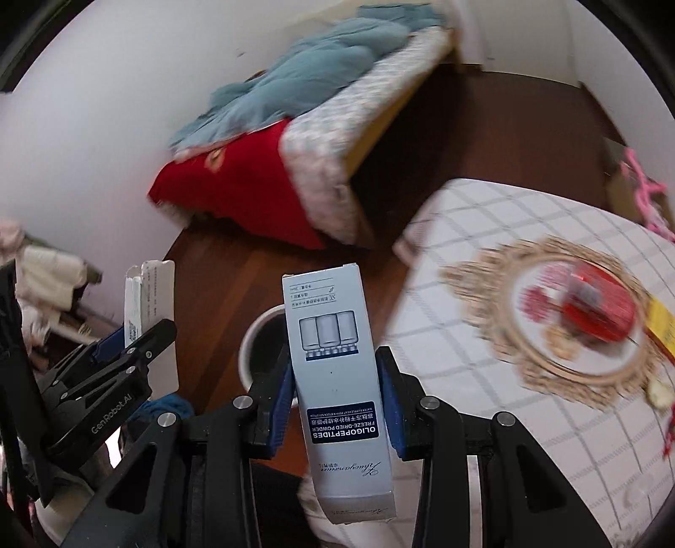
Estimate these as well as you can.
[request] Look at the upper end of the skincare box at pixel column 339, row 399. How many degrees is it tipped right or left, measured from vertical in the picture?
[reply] Left by 9°.
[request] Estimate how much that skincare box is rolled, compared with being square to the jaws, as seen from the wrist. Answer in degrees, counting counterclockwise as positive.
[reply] 10
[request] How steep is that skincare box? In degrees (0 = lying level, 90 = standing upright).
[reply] 21°.
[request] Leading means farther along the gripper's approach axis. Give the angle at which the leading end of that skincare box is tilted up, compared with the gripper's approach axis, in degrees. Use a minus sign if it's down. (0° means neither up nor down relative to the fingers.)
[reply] 64
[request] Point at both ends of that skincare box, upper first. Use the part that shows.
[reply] column 319, row 268 and column 361, row 526
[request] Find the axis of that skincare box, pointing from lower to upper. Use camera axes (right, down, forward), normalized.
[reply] (-0.15, -0.96, 0.24)
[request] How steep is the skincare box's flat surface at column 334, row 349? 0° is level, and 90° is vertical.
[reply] 22°.
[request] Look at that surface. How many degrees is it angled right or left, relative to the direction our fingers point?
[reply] Left by 10°.
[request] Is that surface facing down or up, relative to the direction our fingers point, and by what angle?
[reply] Up by 28°.
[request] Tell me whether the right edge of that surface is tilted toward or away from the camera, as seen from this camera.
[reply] Toward.
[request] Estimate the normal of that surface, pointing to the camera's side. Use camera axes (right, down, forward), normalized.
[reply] (-0.14, -0.27, -0.95)
